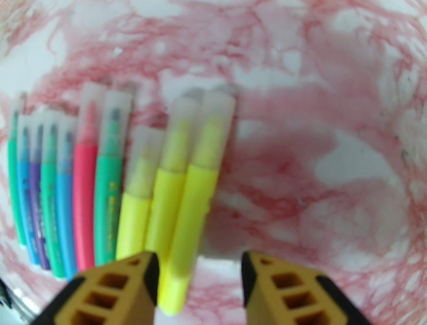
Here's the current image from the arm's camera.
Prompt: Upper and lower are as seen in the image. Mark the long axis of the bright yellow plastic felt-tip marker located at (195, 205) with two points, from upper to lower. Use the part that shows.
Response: (222, 91) and (168, 314)

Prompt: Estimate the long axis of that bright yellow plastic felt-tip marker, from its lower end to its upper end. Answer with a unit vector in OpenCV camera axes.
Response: x=0.23, y=-0.97, z=-0.02

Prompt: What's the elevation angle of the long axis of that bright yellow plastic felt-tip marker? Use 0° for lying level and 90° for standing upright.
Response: 5 deg

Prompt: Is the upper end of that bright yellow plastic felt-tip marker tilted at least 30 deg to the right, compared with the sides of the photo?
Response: no

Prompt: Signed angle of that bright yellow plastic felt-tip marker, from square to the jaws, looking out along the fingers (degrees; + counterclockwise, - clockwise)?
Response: -15

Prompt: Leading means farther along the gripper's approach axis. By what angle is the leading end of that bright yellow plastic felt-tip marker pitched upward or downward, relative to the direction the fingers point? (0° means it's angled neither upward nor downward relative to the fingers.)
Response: up by 62 deg

